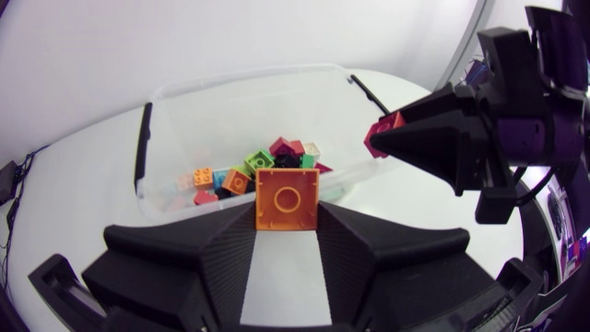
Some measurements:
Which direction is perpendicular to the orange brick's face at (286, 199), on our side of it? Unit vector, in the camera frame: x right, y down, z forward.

(0.07, -0.03, -1.00)

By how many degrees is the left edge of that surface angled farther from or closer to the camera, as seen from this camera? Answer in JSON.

{"direction": "closer", "degrees": 2}

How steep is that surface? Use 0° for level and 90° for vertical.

33°

